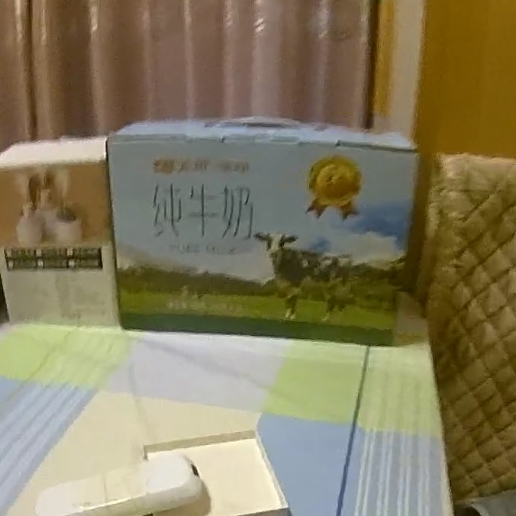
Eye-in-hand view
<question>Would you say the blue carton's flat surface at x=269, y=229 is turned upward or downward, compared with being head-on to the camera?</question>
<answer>Downward</answer>
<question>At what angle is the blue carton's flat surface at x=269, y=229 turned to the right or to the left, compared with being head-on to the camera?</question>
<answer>3 degrees to the left</answer>
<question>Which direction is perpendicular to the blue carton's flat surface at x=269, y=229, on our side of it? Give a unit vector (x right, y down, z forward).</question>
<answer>x=-0.07, y=0.36, z=-0.93</answer>
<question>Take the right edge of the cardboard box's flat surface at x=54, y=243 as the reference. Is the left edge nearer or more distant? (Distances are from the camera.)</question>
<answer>More distant</answer>
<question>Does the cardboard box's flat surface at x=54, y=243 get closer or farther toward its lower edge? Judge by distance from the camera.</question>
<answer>Farther</answer>
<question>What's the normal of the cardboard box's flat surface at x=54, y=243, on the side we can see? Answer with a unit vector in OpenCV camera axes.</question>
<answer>x=-0.09, y=0.35, z=-0.93</answer>
